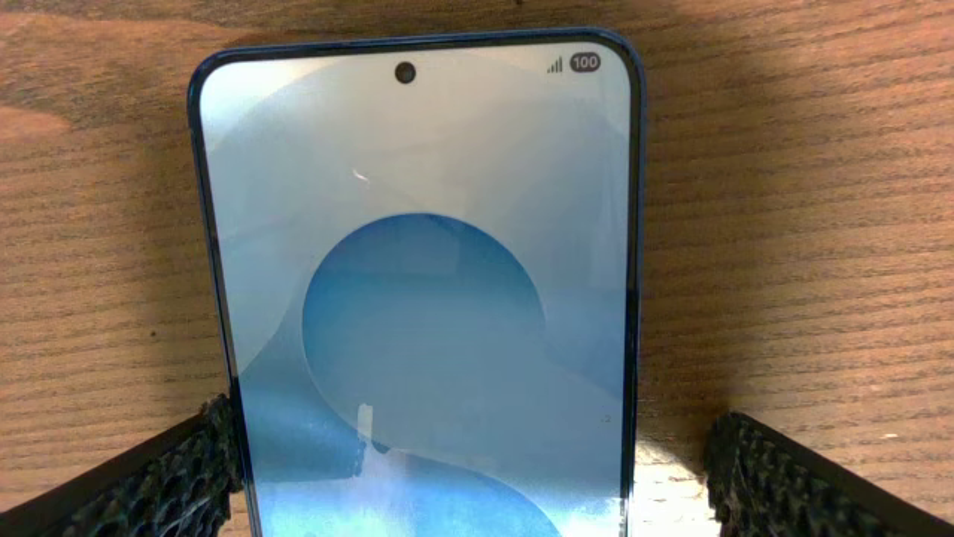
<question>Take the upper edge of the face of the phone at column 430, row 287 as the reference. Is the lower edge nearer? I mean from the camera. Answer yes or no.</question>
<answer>no</answer>
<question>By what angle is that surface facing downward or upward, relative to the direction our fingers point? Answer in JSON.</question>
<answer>{"direction": "up", "degrees": 14}</answer>
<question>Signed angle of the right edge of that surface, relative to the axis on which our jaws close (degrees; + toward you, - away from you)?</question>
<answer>3</answer>
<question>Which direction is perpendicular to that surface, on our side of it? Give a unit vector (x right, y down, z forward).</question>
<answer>[-0.05, 0.20, -0.98]</answer>
